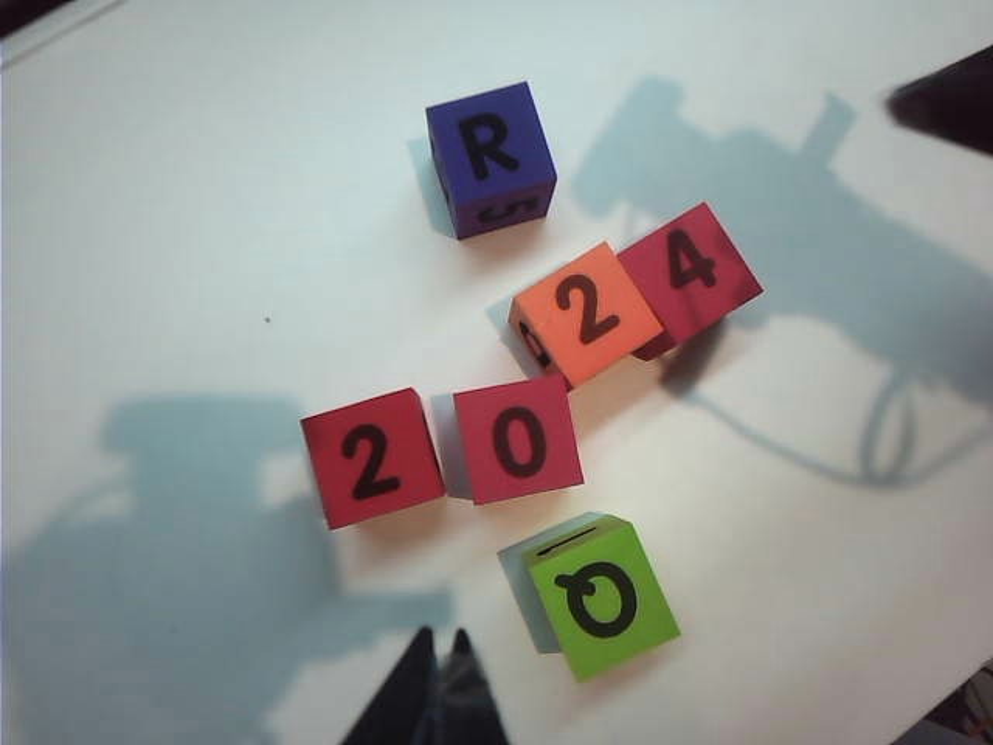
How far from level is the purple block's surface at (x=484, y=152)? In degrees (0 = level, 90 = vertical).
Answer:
1°.
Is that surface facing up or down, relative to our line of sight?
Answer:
Up.
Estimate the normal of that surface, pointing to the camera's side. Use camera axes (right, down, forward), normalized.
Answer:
(0.03, -0.13, -0.99)
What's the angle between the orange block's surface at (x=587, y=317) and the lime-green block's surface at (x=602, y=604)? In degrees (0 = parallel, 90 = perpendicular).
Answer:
0°.
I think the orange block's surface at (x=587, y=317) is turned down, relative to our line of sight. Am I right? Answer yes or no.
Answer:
No.
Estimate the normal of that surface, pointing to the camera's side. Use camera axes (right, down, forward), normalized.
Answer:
(0.04, -0.15, -0.99)
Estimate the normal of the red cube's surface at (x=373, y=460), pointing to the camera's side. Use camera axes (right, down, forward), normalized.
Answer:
(0.04, -0.14, -0.99)
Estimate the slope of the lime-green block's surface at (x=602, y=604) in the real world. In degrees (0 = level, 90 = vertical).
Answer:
0°.
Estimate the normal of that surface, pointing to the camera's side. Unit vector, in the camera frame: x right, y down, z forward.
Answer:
(0.04, -0.15, -0.99)
